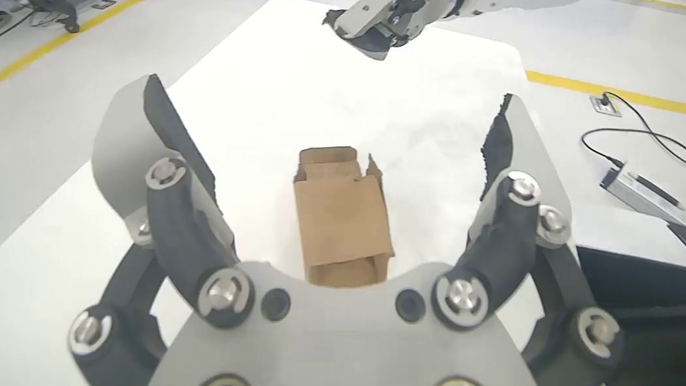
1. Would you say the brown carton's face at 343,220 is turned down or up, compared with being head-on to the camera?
Up.
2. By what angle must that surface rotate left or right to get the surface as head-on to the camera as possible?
Turn it left by 1°.
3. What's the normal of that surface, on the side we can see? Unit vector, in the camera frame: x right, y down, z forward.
(0.02, -0.48, -0.88)
